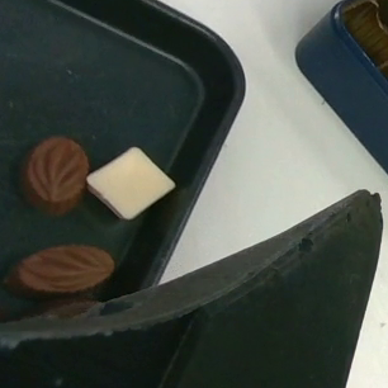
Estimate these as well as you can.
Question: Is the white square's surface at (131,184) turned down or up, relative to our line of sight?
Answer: up

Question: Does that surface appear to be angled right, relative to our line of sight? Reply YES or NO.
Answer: YES

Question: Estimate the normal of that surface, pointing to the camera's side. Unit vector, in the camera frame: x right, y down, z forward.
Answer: (0.27, -0.27, -0.93)

